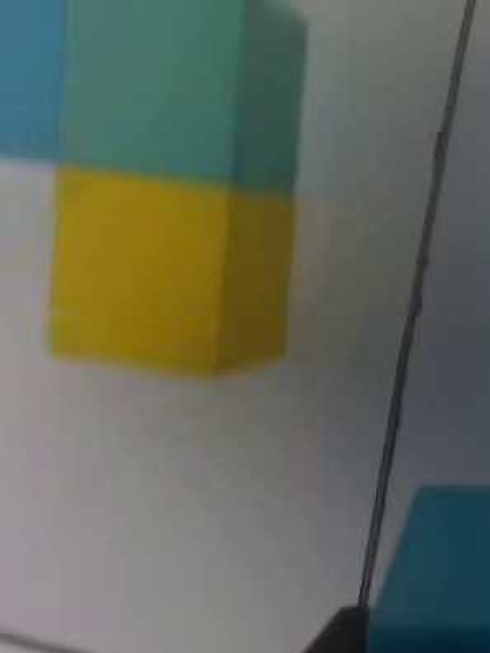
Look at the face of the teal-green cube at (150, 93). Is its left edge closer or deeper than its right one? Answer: deeper
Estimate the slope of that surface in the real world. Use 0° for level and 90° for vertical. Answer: 14°
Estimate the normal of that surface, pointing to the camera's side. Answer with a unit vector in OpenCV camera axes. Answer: [-0.22, 0.03, -0.98]
